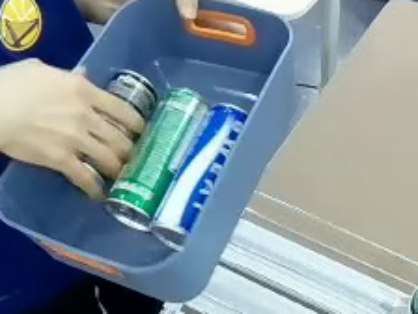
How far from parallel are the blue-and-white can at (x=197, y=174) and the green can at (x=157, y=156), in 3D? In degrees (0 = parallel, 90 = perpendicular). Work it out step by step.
Ends: lower (x=162, y=243); upper (x=233, y=105)
Axis, upper to lower (right, down, forward): x=-0.40, y=0.77, z=-0.49
Other ends: upper (x=193, y=90); lower (x=122, y=222)
Other axis, lower to upper: x=0.39, y=-0.78, z=0.48
Result: 1 degree
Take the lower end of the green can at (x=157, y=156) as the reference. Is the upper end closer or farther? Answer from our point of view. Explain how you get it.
Ends: upper (x=193, y=90); lower (x=122, y=222)
Axis, lower to upper (right, down, forward): x=0.39, y=-0.78, z=0.48
Result: Farther
